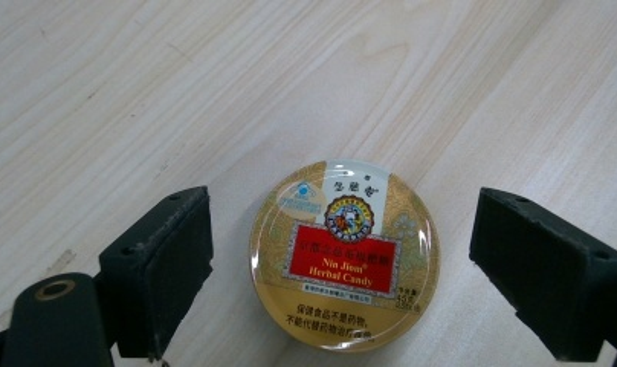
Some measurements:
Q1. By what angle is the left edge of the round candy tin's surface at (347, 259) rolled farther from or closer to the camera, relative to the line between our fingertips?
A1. 1 deg farther

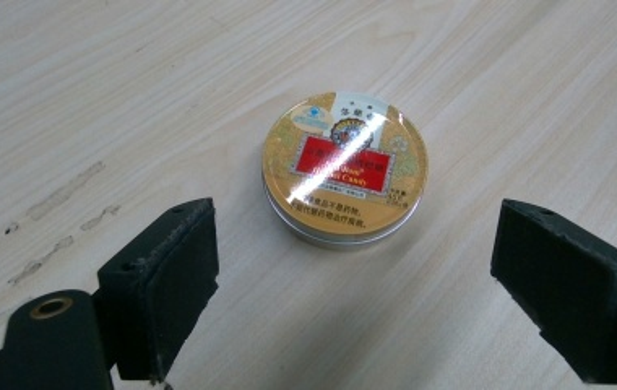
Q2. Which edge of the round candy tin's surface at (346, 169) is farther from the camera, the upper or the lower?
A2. upper

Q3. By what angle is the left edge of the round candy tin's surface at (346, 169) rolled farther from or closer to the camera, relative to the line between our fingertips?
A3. 0 deg

